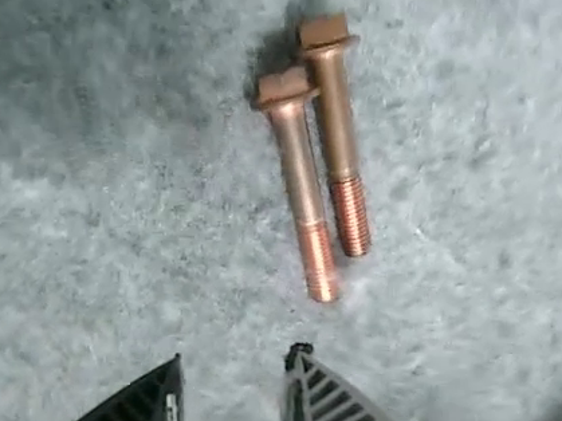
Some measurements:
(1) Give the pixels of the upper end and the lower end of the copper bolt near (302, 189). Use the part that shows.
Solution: (278, 71) and (326, 302)
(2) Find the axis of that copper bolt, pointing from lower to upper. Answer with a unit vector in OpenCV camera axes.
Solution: (-0.21, -0.93, -0.31)
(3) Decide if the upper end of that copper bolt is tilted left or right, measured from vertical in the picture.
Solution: Left
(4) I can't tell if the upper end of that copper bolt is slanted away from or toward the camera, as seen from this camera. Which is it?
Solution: Toward
